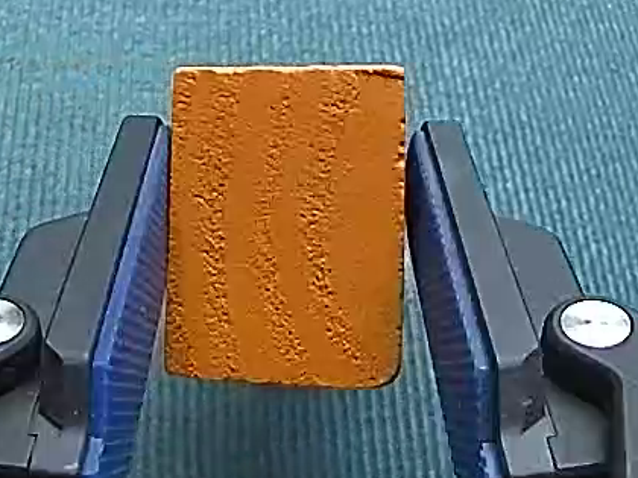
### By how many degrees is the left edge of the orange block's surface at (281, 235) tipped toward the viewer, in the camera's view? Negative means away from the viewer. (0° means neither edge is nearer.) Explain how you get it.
Normal (right, down, forward): x=-0.04, y=0.11, z=-0.99
Result: -5

